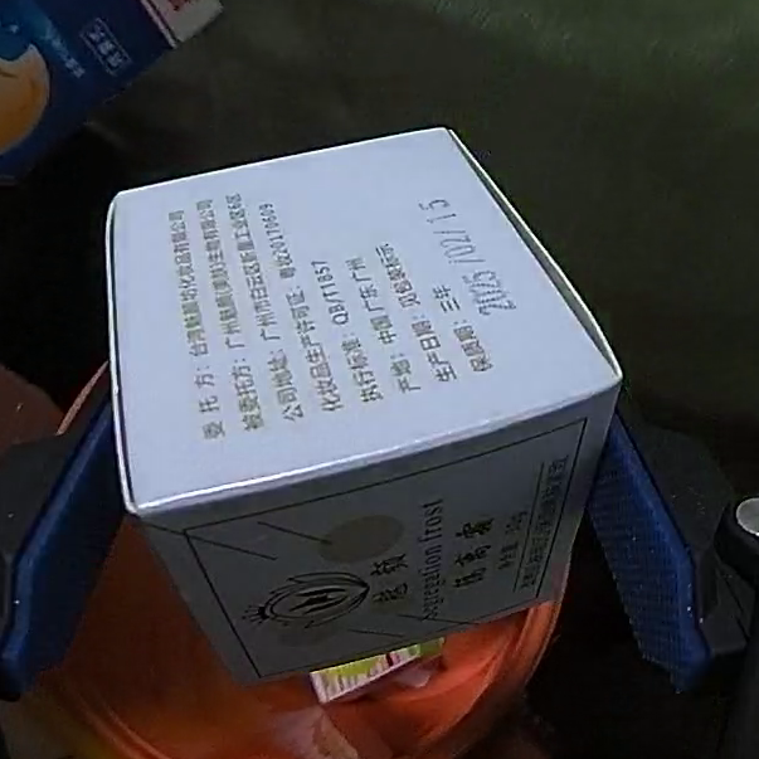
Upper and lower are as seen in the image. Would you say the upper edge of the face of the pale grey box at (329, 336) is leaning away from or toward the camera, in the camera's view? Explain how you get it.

Normal (right, down, forward): [-0.05, -0.61, -0.79]
Result: Away

